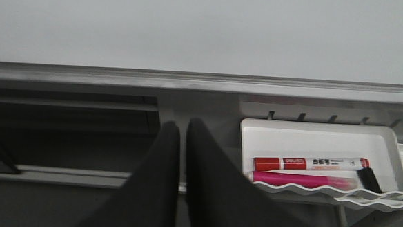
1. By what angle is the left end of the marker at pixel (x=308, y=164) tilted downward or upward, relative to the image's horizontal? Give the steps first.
Ends: left (x=253, y=163); right (x=369, y=163)
Result: 0°
